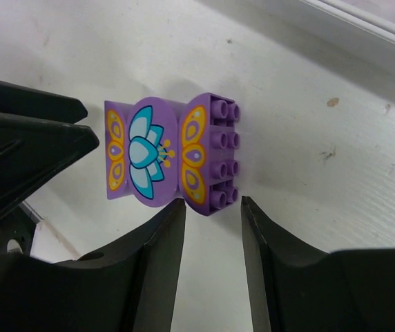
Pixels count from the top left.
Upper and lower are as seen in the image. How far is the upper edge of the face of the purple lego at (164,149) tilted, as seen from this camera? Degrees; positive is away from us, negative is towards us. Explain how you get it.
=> Normal (right, down, forward): (-0.55, 0.06, -0.83)
Result: -1
